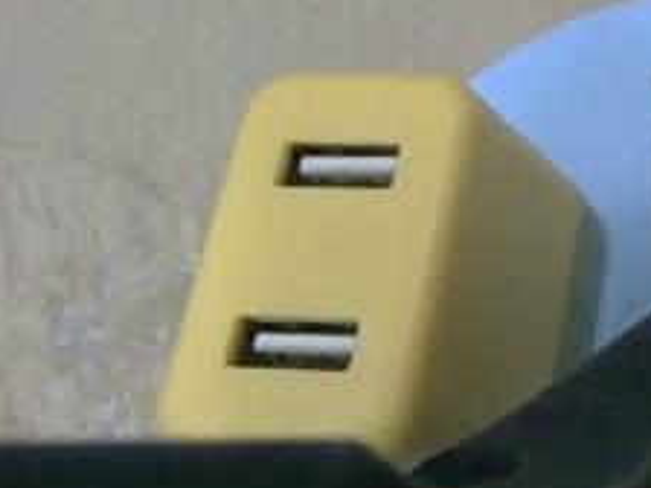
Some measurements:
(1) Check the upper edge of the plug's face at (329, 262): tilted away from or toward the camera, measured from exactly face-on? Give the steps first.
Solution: Normal (right, down, forward): [-0.43, -0.37, -0.82]
Result: away from the camera
